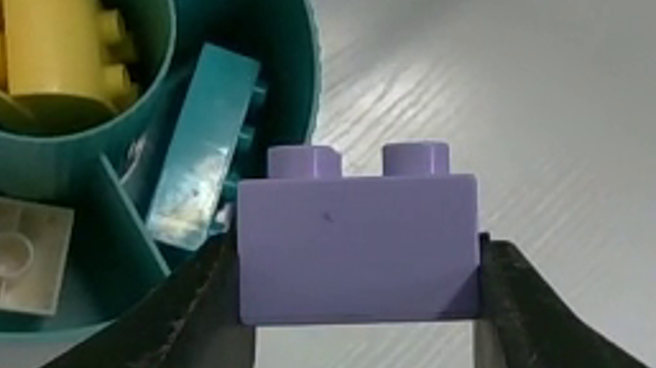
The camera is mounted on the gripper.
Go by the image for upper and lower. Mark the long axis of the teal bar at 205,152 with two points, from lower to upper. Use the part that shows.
168,251 and 242,55
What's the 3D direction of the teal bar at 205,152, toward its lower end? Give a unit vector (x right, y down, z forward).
x=-0.30, y=0.91, z=-0.29
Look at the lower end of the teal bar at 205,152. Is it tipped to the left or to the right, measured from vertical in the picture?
To the left
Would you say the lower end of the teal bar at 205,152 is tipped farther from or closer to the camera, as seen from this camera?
Closer to the camera
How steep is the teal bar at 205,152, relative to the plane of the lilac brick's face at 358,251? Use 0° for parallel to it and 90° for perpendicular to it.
19 degrees
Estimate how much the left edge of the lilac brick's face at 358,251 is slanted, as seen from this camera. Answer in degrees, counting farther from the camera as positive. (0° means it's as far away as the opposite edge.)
3
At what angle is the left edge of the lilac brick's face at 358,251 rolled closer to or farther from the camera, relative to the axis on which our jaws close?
0 degrees
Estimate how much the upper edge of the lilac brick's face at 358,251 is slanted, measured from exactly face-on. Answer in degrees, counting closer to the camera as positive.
5
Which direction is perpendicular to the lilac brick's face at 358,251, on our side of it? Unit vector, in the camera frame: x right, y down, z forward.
x=-0.09, y=0.01, z=-1.00
